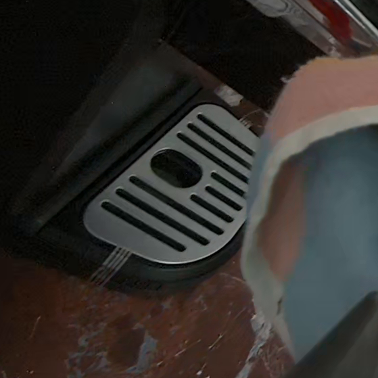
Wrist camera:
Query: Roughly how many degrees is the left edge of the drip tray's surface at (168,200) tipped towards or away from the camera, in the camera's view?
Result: 20° towards
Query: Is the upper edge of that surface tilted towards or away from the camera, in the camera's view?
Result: away
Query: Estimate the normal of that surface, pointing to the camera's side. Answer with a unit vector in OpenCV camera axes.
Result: (0.34, -0.38, -0.86)
